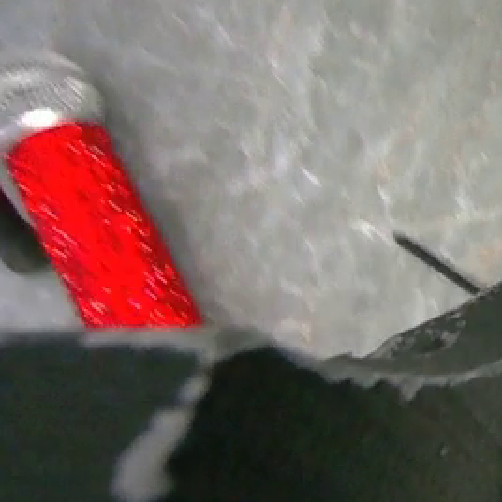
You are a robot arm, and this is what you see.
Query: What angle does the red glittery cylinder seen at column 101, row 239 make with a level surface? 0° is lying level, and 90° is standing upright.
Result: 5 degrees
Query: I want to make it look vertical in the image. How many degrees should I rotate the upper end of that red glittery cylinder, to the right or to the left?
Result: turn it right by 30 degrees
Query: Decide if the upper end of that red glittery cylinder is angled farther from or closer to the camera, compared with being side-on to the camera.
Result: farther
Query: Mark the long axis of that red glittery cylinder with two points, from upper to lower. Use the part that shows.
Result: column 38, row 131 and column 160, row 343
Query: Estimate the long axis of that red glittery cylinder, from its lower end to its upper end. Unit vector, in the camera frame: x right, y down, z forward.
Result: x=-0.45, y=-0.84, z=0.29
